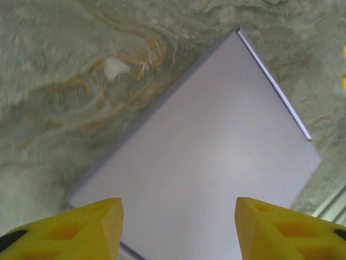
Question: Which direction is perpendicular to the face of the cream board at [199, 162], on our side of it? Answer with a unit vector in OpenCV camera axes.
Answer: [0.35, 0.06, -0.93]

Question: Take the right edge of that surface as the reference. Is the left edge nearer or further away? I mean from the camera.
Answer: nearer

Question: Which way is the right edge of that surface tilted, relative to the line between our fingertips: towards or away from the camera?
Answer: away from the camera

